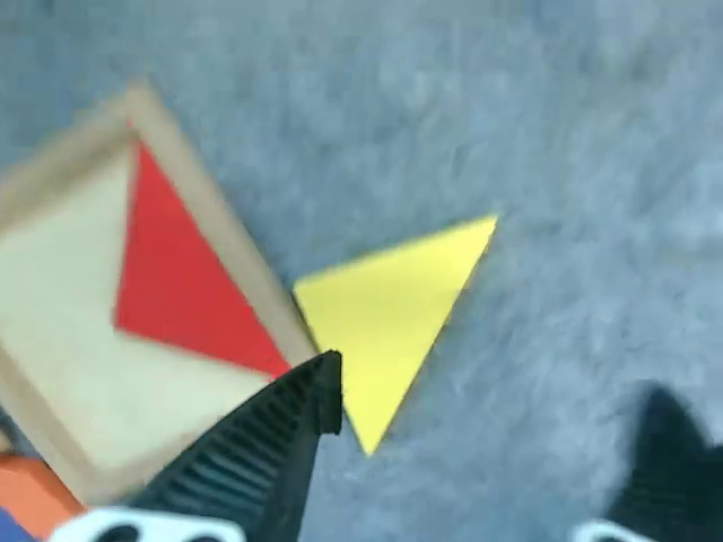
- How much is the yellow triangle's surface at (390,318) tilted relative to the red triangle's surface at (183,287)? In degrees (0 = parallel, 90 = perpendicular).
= 3 degrees.
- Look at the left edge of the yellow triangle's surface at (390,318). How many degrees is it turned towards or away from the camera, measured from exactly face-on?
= 9 degrees away from the camera.
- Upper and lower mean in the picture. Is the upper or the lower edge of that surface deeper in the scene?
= The lower edge.
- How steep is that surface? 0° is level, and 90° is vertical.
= 1 degree.
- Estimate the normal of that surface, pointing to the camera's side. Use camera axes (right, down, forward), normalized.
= [-0.20, 0.27, -0.94]
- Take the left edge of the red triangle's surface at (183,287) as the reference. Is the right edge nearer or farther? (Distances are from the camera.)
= Nearer.
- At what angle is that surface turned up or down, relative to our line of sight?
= 18 degrees down.
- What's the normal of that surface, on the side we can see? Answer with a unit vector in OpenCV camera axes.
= [-0.16, 0.25, -0.95]
